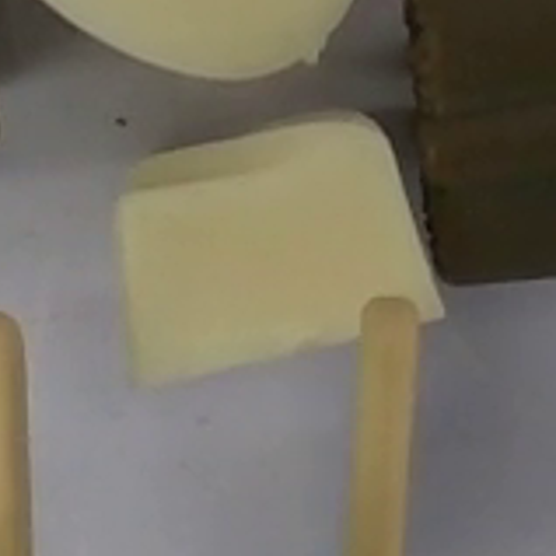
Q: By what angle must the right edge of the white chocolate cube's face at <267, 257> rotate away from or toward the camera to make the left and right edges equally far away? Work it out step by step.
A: Normal (right, down, forward): x=-0.02, y=0.03, z=-1.00
Result: Turn it away from the camera by 1°.
